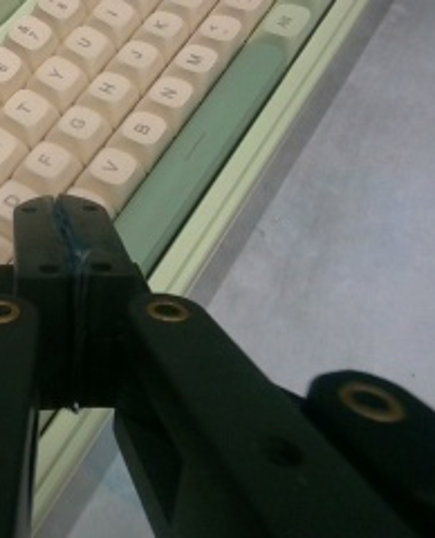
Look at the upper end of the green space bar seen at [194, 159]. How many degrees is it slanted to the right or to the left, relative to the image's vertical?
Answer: to the right by 35 degrees
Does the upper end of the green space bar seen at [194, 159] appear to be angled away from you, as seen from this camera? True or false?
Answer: true
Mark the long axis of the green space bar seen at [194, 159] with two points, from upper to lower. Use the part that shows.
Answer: [275, 41] and [125, 258]
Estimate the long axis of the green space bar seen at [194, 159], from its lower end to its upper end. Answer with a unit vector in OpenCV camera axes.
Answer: [0.43, -0.76, 0.49]
